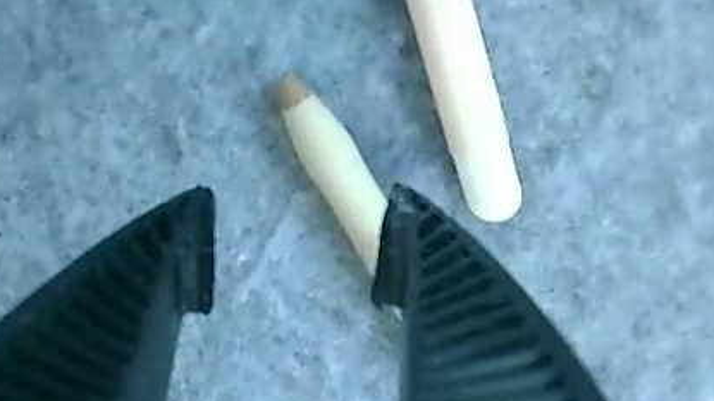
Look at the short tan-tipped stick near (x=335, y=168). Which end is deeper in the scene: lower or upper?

Lower

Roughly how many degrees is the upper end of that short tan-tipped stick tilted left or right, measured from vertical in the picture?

Left by 29°

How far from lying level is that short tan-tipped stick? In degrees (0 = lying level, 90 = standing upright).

4°

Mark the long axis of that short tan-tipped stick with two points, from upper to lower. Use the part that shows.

(x=284, y=76) and (x=389, y=265)

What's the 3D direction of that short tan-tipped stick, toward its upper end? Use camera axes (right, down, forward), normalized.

(-0.47, -0.84, -0.27)

